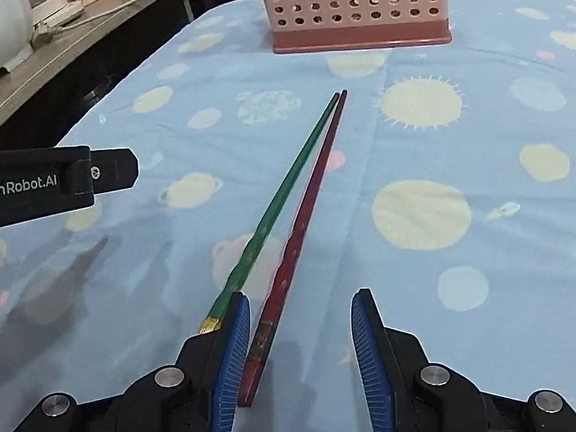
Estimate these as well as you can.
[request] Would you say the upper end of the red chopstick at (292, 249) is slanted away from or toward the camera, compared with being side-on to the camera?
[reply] away from the camera
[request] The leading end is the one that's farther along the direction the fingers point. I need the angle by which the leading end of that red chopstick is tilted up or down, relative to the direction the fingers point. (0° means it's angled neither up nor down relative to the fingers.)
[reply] 33 degrees up
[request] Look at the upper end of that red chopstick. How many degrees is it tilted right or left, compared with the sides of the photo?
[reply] 18 degrees right
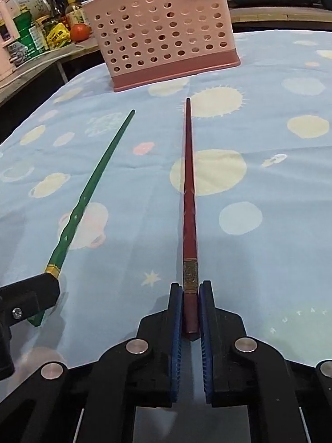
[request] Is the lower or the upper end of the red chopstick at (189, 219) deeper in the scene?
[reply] the upper end
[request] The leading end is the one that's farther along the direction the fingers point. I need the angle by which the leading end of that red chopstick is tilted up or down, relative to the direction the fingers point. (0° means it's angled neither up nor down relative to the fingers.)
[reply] 32 degrees up
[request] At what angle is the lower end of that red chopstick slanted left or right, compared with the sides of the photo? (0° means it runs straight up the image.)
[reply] 1 degree right
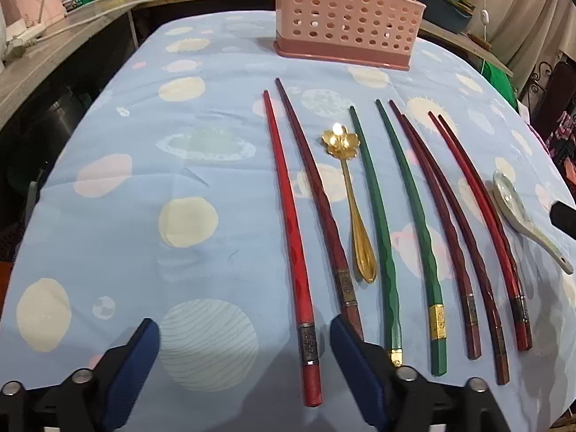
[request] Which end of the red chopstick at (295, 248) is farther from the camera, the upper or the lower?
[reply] the upper end
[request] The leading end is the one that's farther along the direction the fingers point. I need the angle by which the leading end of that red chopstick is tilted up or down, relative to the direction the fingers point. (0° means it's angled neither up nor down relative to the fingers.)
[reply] 47 degrees up
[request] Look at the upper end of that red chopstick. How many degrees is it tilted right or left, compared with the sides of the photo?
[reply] 9 degrees left
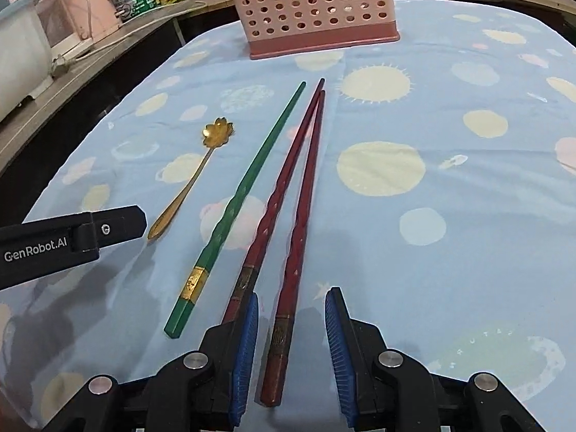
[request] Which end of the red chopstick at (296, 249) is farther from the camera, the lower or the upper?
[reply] the upper end
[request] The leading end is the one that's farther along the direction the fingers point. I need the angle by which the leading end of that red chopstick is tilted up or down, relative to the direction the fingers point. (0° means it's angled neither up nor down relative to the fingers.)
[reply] 37 degrees up
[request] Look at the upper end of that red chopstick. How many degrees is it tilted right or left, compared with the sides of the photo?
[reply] 10 degrees right
